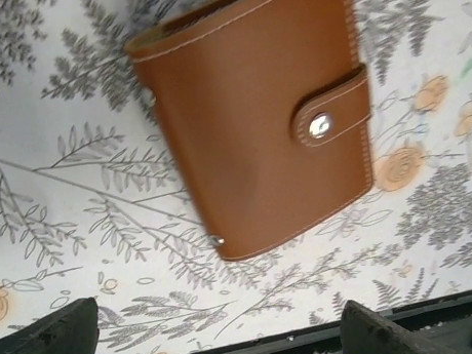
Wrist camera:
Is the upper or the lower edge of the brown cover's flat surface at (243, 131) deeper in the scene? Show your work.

Normal (right, down, forward): x=0.35, y=0.50, z=-0.79
Result: Lower

